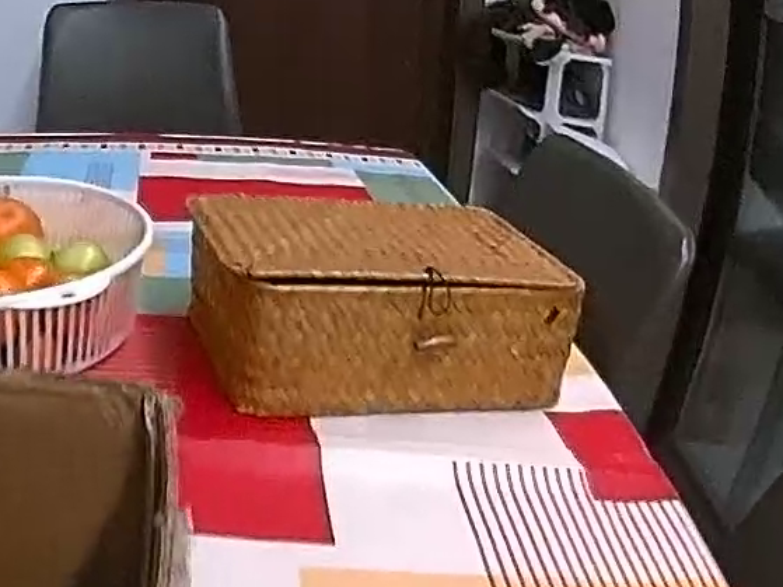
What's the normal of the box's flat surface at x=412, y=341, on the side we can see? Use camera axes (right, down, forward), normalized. (0.39, 0.38, -0.84)
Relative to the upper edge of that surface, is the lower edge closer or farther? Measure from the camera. Farther.
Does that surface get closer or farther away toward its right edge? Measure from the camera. Farther away.
